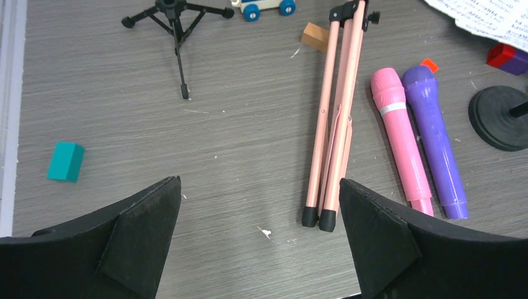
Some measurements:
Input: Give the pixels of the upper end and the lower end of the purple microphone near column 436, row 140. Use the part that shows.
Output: column 414, row 66 and column 459, row 219
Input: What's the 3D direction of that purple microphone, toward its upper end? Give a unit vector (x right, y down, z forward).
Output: x=-0.15, y=-0.96, z=0.22
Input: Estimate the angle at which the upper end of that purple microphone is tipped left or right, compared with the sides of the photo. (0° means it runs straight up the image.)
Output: left by 17°
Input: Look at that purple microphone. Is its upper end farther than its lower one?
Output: yes
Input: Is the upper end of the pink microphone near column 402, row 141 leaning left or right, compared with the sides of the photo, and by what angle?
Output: left by 17°
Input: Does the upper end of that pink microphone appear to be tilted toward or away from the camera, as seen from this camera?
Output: away
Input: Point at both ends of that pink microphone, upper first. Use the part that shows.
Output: column 380, row 69 and column 424, row 216
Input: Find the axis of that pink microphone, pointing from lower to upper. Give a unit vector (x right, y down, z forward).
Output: x=-0.18, y=-0.96, z=0.22
